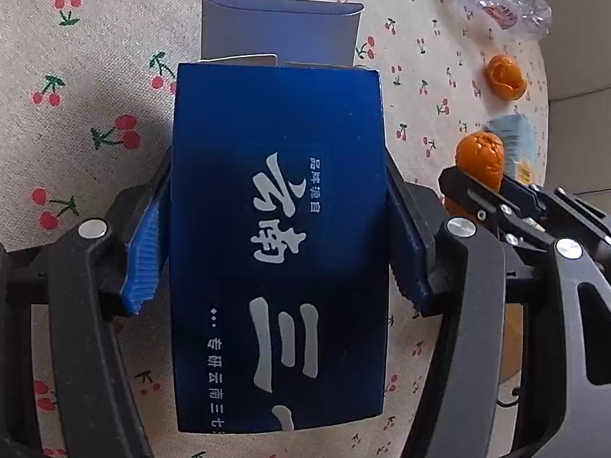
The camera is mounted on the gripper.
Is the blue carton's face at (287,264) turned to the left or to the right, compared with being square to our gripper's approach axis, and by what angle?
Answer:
6° right
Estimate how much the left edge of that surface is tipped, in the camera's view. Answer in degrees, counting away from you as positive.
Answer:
-7
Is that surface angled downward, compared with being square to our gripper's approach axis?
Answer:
No
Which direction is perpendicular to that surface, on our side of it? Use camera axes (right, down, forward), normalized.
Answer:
[0.16, 0.03, -0.99]
